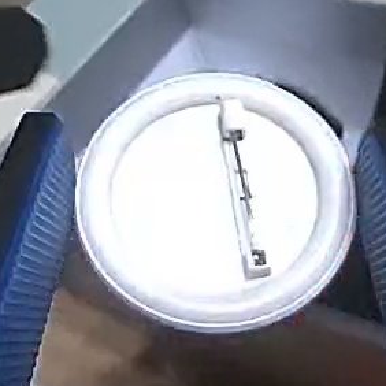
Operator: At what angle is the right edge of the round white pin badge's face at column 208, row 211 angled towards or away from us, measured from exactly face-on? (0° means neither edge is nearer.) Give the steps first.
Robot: Normal (right, down, forward): x=-0.03, y=-0.40, z=-0.91
Result: 1 deg towards
